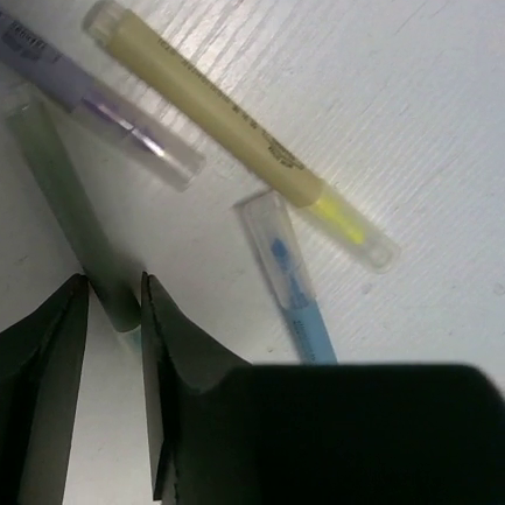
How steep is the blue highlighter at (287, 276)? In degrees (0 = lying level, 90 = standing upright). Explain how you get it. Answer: Ends: lower (322, 365); upper (255, 194)
Axis, upper to lower (right, down, forward): [0.33, 0.83, 0.45]
Up: [0.33, 0.44, -0.84]
Result: 5°
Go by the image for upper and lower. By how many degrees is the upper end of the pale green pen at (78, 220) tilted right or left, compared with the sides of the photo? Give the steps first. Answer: Ends: upper (20, 106); lower (134, 330)
Result: left by 27°
